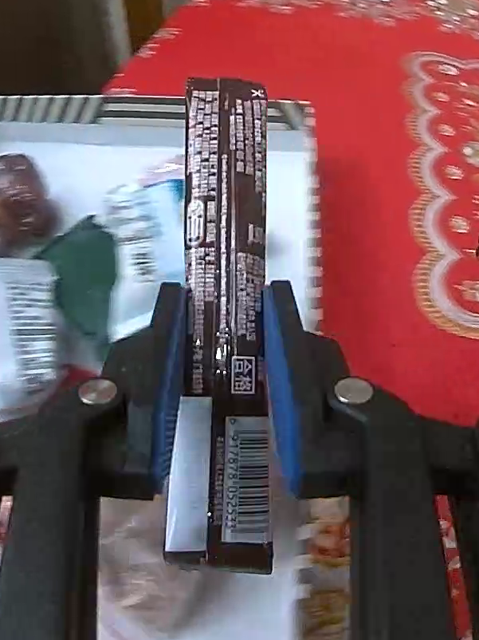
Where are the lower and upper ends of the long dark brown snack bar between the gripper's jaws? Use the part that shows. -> (240, 573) and (216, 78)
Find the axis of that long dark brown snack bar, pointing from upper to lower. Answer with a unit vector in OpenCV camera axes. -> x=0.06, y=0.97, z=-0.22
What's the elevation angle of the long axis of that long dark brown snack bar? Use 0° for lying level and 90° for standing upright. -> 18°
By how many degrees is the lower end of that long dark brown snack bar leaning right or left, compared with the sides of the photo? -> 3° right
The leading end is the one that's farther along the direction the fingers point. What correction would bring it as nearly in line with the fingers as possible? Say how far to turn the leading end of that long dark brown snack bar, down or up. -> turn it 44° down
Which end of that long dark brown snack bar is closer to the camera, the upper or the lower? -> the lower end
